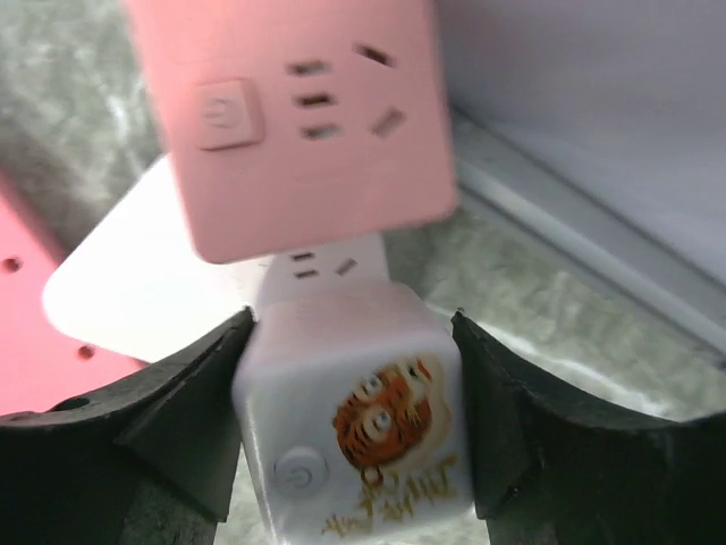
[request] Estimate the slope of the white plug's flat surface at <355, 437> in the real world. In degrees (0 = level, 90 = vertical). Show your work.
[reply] Normal (right, down, forward): (0.12, 0.09, -0.99)
Up: (-0.03, 0.28, -0.96)
Result: 14 deg
